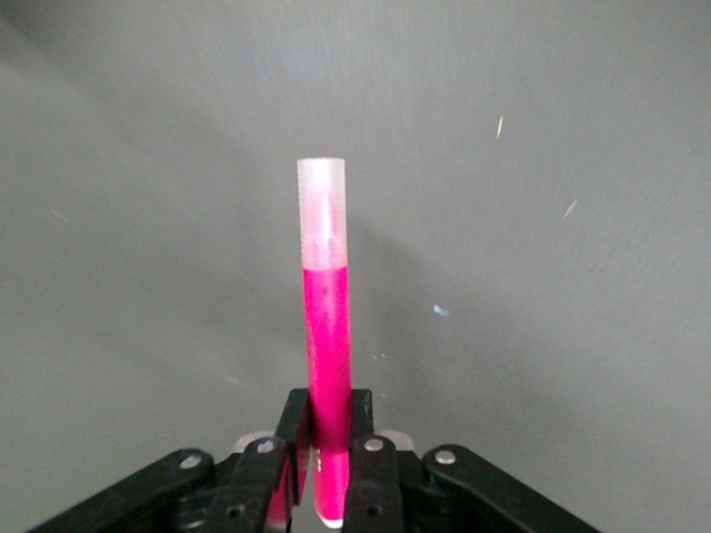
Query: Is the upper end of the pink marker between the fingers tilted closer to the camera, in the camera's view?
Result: Yes.
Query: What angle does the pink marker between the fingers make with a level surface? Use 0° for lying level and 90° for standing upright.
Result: 2°.
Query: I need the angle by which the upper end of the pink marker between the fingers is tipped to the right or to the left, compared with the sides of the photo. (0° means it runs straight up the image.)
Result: Left by 2°.
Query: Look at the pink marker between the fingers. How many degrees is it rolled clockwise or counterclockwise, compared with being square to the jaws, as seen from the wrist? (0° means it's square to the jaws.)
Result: 0°.
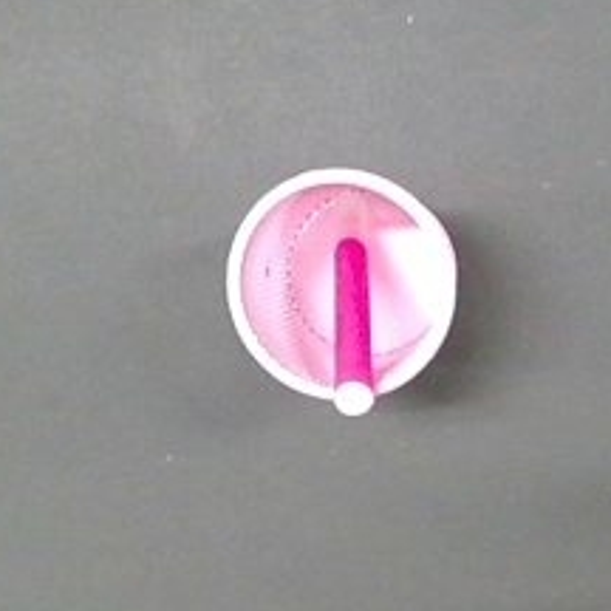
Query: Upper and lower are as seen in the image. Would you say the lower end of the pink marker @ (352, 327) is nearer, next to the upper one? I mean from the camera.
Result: Yes.
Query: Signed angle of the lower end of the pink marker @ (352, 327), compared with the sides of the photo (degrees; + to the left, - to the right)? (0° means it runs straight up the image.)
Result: -3
